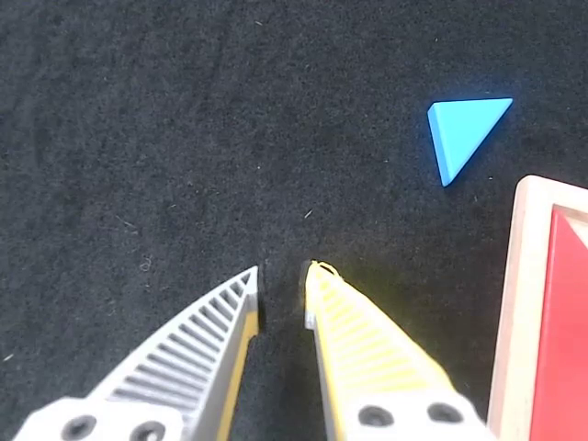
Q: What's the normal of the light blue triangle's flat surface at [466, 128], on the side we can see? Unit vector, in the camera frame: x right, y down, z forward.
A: [-0.03, -0.26, -0.97]
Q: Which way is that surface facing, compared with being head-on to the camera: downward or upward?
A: upward
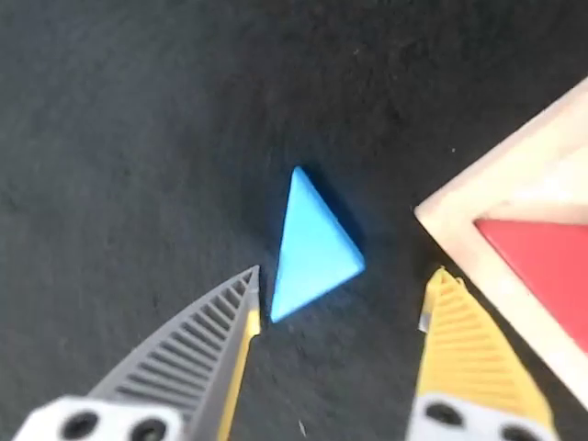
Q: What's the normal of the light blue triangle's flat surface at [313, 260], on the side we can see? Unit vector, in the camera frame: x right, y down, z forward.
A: [-0.12, 0.29, -0.95]
